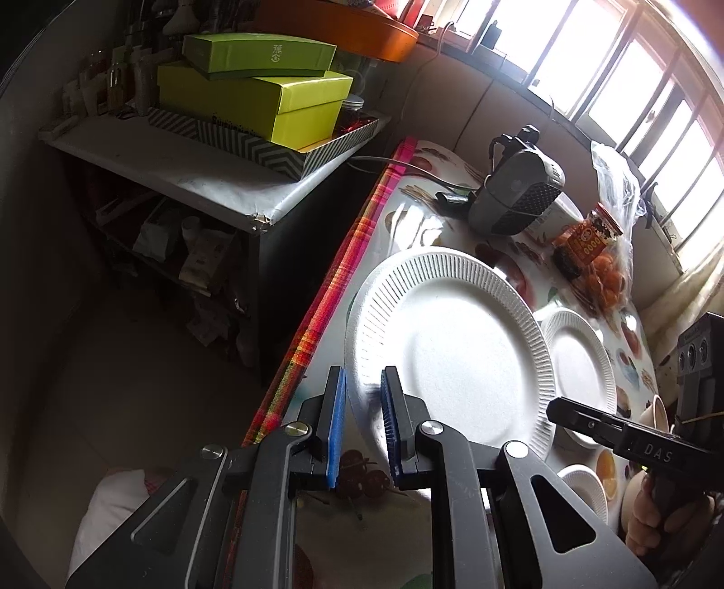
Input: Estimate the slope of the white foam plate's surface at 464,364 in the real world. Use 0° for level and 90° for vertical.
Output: 6°
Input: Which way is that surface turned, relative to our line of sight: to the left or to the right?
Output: Right
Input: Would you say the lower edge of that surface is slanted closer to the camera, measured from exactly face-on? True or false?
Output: True
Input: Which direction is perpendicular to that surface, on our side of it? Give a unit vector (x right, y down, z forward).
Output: x=0.33, y=-0.47, z=-0.82
